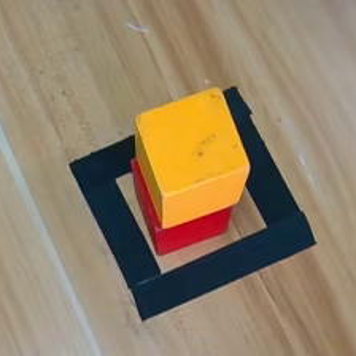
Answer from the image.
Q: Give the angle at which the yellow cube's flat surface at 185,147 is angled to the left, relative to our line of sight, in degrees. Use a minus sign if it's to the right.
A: -1
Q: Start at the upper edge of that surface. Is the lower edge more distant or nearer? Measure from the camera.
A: nearer
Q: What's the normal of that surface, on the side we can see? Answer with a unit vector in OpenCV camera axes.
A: [0.01, -0.43, -0.90]
